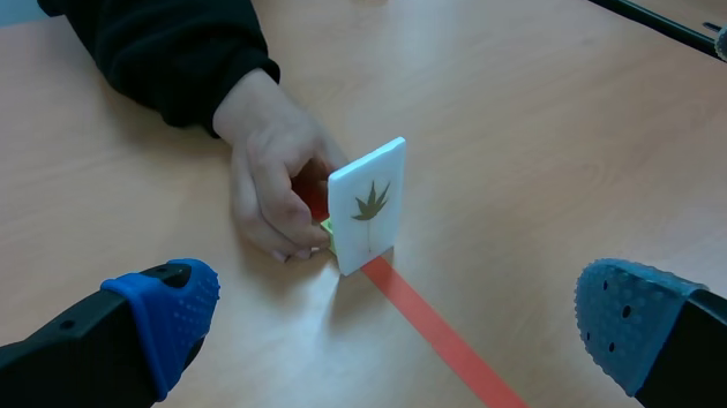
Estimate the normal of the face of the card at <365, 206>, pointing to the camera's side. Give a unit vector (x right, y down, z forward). [0.60, 0.52, -0.60]
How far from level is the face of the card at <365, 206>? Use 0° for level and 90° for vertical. 83°
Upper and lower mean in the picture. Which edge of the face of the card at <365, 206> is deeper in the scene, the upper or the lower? the lower edge
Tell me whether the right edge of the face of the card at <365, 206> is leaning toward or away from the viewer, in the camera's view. away from the viewer
